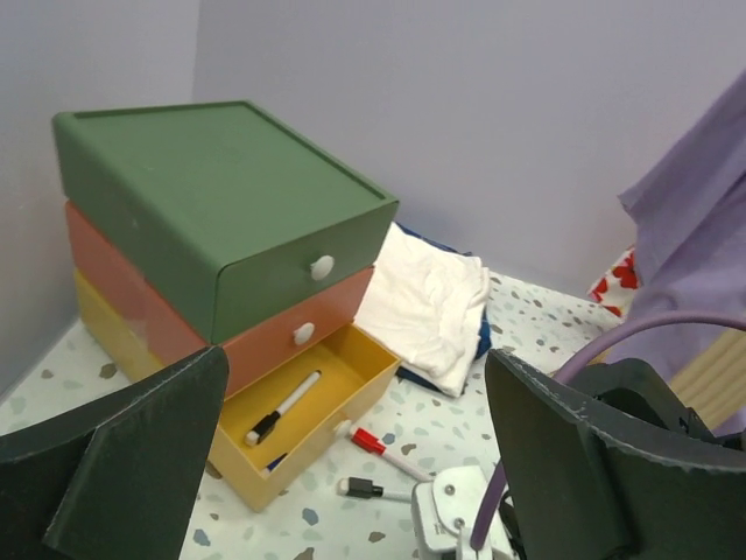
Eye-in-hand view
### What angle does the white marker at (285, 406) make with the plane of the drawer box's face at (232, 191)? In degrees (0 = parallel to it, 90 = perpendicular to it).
5 degrees

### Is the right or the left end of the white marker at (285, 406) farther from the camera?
Right

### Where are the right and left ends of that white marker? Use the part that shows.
(320, 371) and (247, 443)

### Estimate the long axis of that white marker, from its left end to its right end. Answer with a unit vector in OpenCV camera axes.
(0.44, -0.36, 0.82)

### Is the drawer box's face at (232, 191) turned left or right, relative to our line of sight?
Right

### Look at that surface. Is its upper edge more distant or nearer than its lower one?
More distant

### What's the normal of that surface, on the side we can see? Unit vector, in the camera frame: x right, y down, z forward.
(0.29, -0.75, -0.59)

